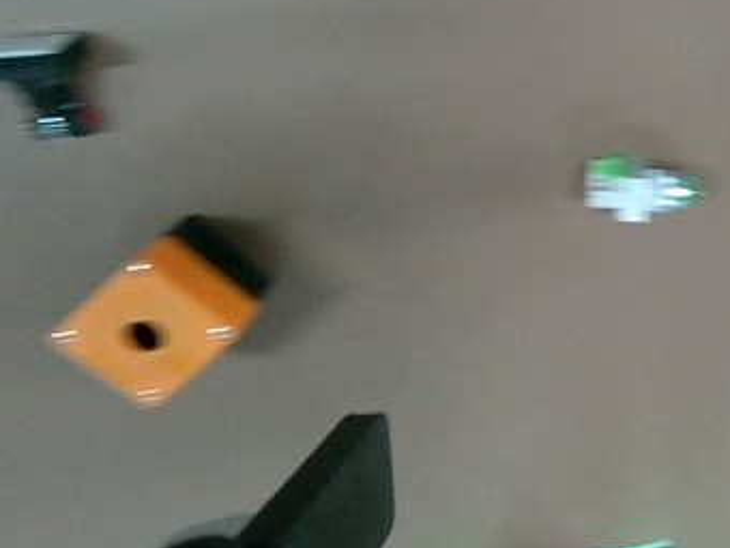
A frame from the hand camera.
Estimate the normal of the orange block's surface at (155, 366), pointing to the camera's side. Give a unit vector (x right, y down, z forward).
[-0.25, 0.47, -0.85]
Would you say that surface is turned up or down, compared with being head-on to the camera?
Down.
